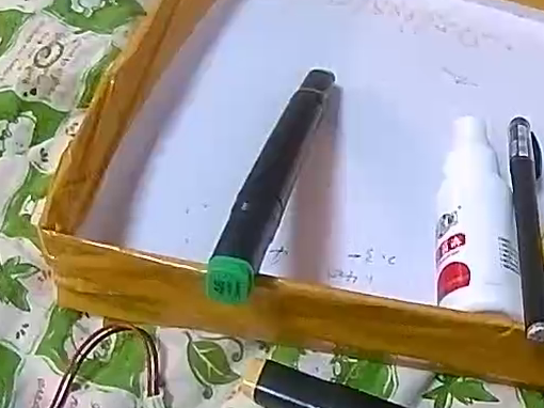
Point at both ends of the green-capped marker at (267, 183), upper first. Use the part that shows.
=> (323, 68) and (221, 302)
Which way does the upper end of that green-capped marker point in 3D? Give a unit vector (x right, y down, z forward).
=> [0.21, -0.53, 0.82]
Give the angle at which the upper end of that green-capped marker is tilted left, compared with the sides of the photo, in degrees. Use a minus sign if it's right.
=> -24
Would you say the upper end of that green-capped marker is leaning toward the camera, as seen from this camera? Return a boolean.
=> False
